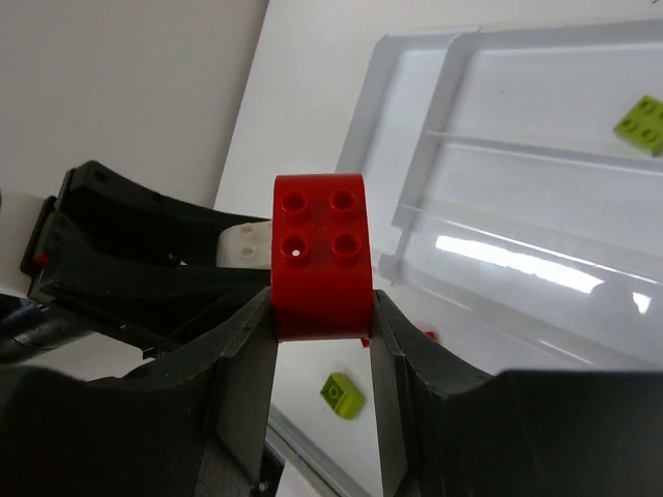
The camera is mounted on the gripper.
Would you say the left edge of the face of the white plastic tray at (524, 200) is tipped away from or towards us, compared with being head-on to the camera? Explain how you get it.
Normal (right, down, forward): [-0.70, -0.12, -0.70]
Result: away
